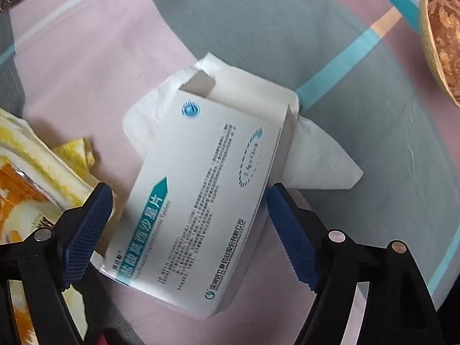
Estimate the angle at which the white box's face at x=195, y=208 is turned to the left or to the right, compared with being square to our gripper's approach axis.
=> 8 degrees left
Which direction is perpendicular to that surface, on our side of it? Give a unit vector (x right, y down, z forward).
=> (0.07, -0.17, -0.98)
